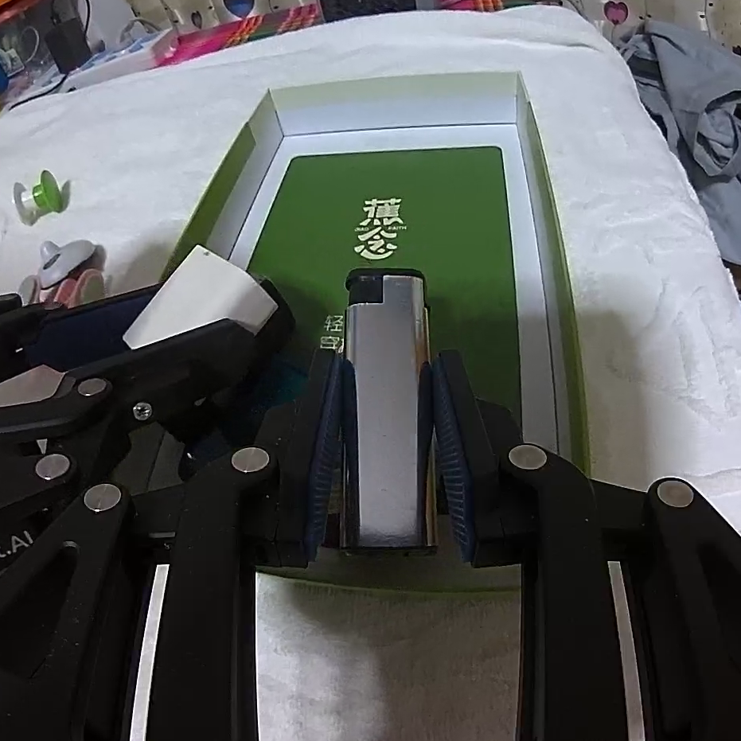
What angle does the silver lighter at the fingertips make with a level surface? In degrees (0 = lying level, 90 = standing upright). 15 degrees.
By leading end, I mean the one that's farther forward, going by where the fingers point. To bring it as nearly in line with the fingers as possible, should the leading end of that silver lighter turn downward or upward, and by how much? Turn it down by 46 degrees.
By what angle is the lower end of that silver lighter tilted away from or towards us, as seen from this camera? Towards by 11 degrees.
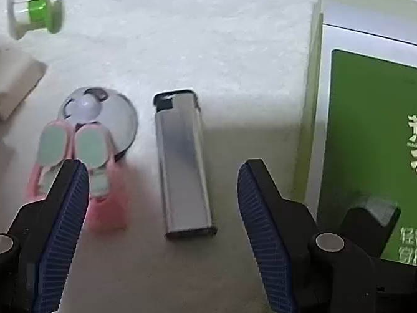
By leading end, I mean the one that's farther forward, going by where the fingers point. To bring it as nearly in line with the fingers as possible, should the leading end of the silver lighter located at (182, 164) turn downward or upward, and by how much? Turn it down by 33 degrees.
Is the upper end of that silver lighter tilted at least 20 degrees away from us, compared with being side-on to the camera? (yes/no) Yes.
